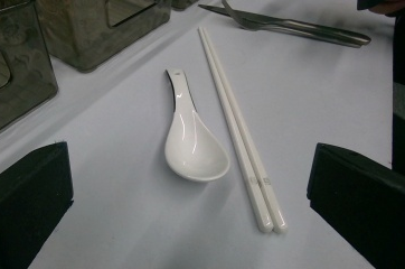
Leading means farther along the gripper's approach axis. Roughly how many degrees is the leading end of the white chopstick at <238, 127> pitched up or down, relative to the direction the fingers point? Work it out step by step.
Ends: upper <201, 26>; lower <276, 233>
Axis, lower to upper (right, down, forward): x=-0.18, y=-0.77, z=0.61
Fingers: x=-0.13, y=-0.30, z=0.94
Result: 34 degrees up
